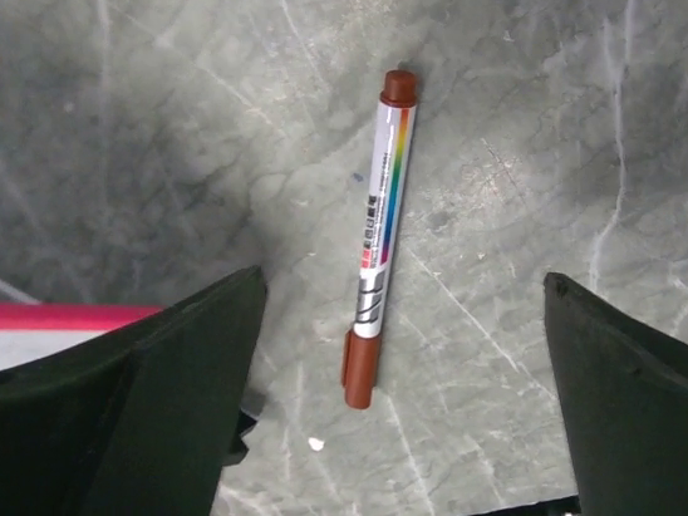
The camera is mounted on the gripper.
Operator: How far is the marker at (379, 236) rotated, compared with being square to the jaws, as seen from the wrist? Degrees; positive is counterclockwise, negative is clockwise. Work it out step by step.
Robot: Ends: upper (404, 70); lower (354, 408)
Axis, lower to upper (right, down, forward): [0.08, -0.78, -0.62]
Fingers: [0.09, -0.81, 0.57]
Result: -10
